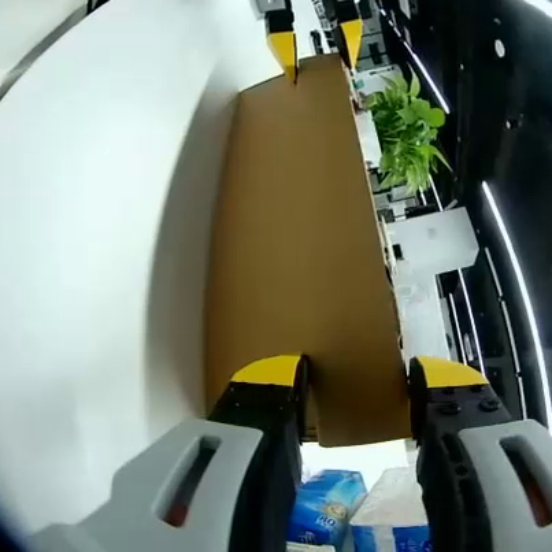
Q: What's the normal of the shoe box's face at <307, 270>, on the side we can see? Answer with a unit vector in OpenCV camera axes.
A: x=-0.47, y=-0.32, z=-0.82
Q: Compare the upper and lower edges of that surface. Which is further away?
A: the upper edge
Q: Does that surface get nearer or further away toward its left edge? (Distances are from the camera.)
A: further away
